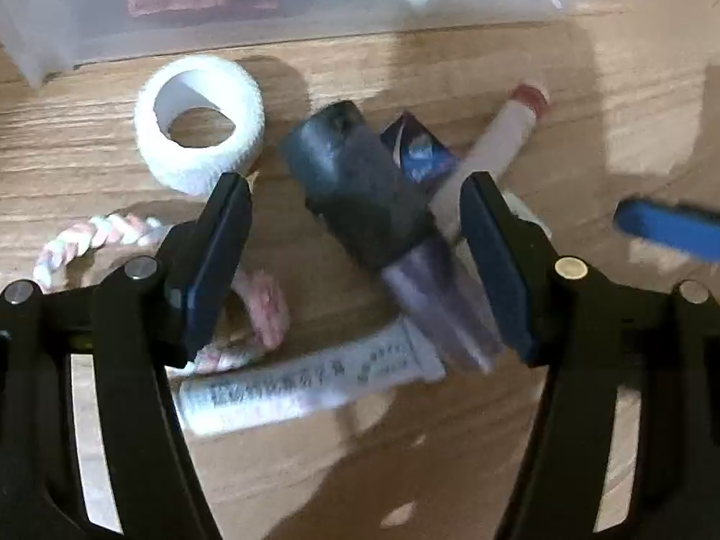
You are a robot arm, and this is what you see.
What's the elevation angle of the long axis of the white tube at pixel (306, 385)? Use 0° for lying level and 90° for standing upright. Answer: 2°
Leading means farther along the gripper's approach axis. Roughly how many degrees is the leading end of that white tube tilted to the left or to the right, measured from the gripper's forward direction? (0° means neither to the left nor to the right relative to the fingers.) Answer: 67° to the right
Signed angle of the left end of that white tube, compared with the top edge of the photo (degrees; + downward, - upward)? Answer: 16
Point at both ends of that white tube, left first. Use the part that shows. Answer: (177, 412) and (431, 340)
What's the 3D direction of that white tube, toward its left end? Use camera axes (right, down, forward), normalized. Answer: x=-0.91, y=0.29, z=-0.30
